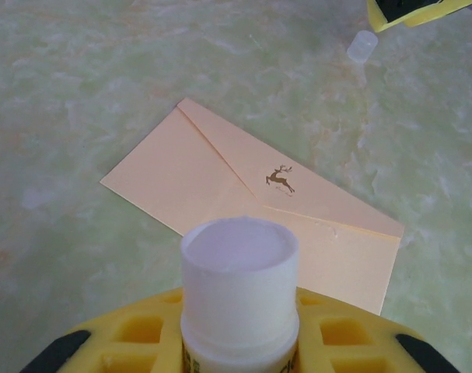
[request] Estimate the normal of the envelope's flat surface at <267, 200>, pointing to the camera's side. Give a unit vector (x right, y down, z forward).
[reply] (0.18, -0.46, -0.87)
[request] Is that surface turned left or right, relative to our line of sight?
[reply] Right
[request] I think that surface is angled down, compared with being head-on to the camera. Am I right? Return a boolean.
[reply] False
